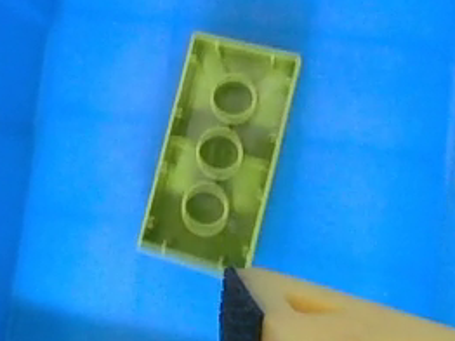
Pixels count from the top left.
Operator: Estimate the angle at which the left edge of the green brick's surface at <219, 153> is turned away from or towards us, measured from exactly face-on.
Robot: away by 7°
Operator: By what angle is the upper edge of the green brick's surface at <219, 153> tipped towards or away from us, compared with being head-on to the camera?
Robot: away by 2°
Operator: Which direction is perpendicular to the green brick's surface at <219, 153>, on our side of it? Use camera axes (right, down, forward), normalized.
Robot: [-0.12, -0.02, -0.99]
